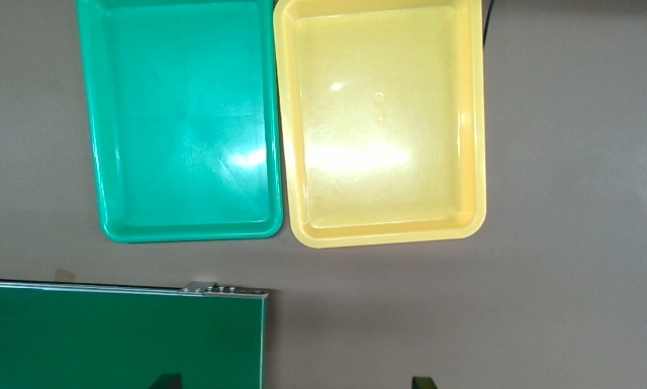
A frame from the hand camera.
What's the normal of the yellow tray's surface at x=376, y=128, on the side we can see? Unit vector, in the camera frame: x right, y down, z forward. x=-0.01, y=0.00, z=-1.00
